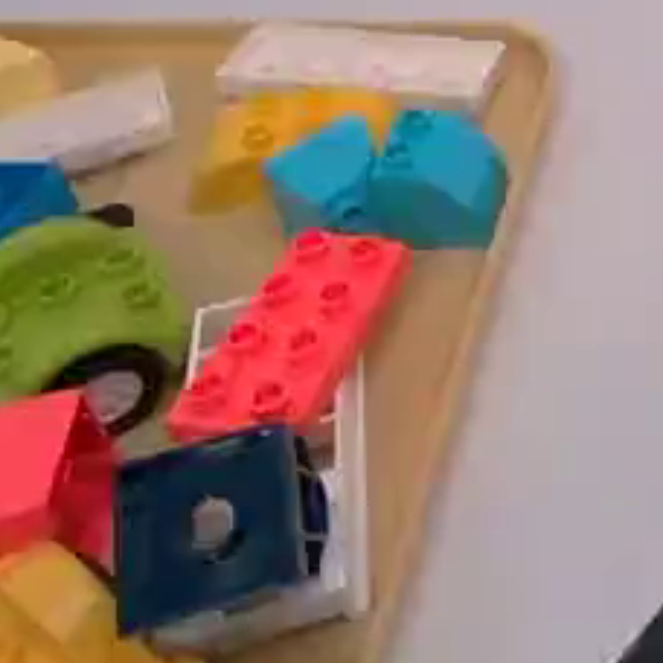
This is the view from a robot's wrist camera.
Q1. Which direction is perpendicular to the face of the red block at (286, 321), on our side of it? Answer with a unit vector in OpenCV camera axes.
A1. [-0.18, -0.63, -0.76]

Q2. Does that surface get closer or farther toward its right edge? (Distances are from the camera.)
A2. closer

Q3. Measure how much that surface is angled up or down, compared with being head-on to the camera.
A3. up by 41 deg

